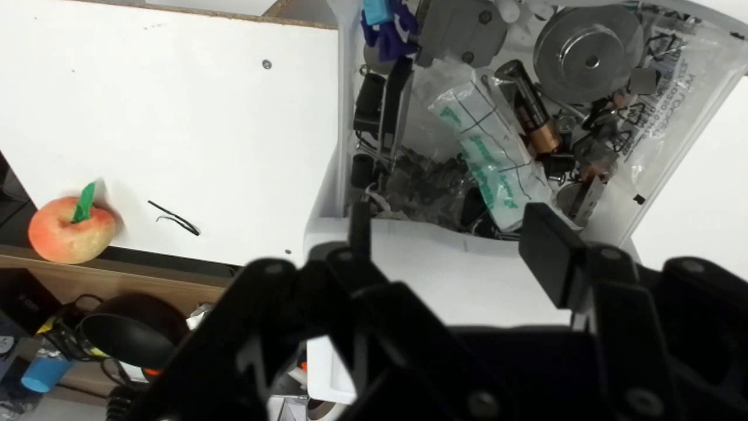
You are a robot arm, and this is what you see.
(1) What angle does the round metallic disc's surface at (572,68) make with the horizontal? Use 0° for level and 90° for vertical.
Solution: 4 degrees
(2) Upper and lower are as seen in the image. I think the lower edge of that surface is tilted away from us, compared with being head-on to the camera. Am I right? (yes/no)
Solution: Yes
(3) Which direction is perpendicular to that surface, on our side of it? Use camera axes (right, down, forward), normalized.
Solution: x=-0.23, y=0.63, z=-0.74
